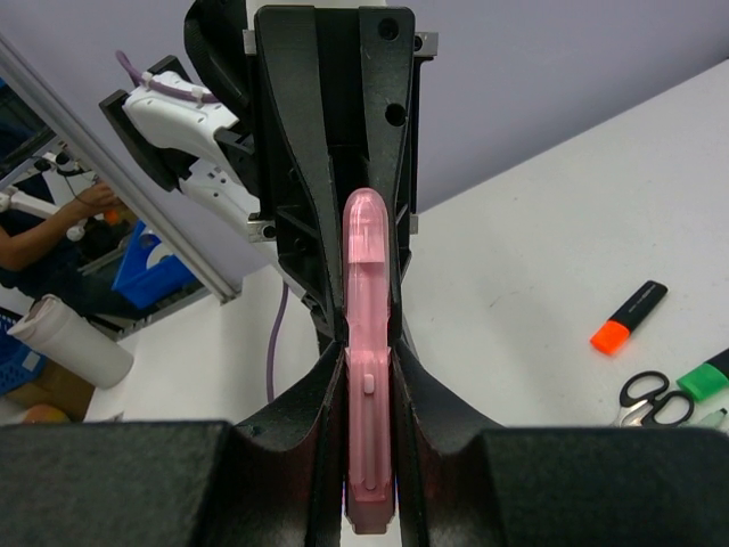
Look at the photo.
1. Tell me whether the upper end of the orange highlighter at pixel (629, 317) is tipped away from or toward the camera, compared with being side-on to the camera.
away
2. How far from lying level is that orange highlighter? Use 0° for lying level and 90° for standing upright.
1 degree
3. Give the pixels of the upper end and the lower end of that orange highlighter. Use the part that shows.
(661, 283) and (598, 350)
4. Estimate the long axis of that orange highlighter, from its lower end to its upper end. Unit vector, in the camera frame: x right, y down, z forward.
(0.75, -0.64, 0.20)
